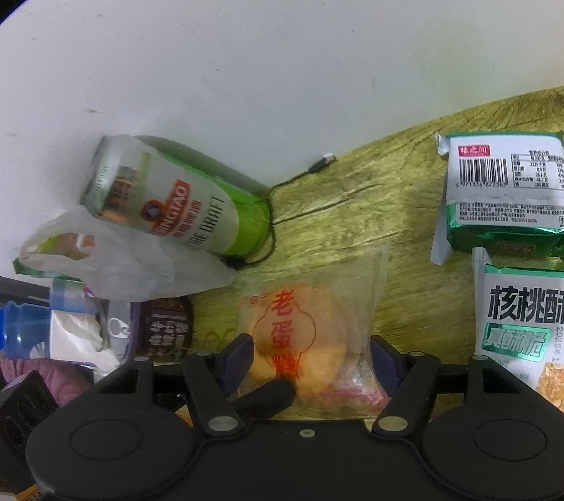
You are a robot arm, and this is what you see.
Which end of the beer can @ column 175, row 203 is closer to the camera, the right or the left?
Left.
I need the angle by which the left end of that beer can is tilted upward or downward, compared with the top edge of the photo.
22 deg up.
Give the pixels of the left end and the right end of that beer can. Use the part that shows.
column 87, row 168 and column 265, row 240
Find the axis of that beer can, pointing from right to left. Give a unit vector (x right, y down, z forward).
(-0.64, -0.26, -0.72)
